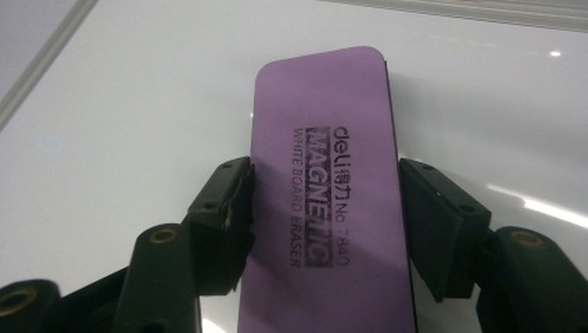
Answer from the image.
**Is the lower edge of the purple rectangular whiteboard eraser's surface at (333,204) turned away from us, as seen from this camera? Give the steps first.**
Normal (right, down, forward): x=-0.25, y=-0.31, z=-0.92
Result: no

